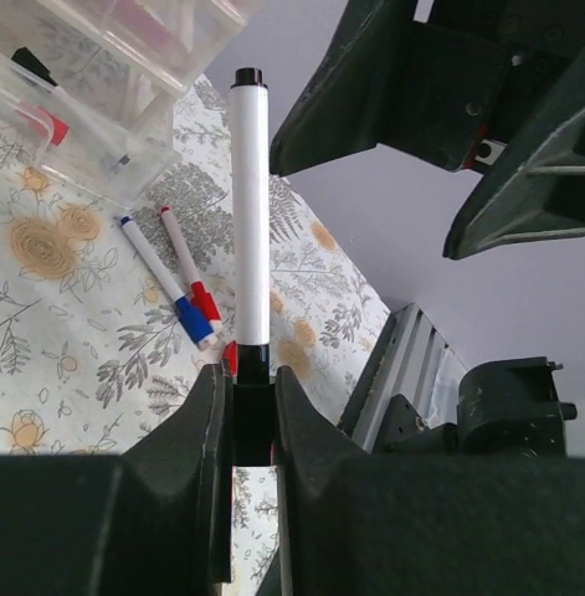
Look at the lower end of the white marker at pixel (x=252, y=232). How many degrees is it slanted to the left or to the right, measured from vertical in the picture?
Right by 1°.

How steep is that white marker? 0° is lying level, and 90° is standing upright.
32°.

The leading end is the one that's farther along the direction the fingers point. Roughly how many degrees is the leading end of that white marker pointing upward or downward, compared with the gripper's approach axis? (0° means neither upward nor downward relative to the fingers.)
Up by 44°.

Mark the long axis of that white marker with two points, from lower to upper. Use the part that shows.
(x=254, y=384) and (x=250, y=68)

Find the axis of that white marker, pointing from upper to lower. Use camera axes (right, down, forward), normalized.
x=0.01, y=1.00, z=0.05

